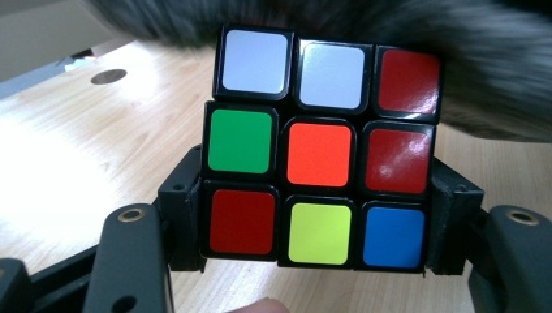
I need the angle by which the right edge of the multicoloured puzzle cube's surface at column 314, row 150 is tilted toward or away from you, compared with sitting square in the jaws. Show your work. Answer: Normal (right, down, forward): (-0.01, 0.07, -1.00)
Line between the fingertips: (1.00, 0.01, 0.00)
Result: toward me by 1 degree
